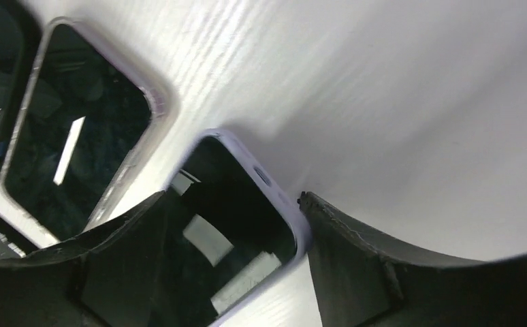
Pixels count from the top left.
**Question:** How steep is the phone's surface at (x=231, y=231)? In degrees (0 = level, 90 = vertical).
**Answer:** 9°

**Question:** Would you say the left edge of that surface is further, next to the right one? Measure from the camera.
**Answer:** yes

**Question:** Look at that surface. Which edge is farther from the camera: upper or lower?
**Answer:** lower

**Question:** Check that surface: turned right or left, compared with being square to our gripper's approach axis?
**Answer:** left

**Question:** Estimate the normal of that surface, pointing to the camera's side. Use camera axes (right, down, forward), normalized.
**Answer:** (-0.32, 0.25, -0.91)

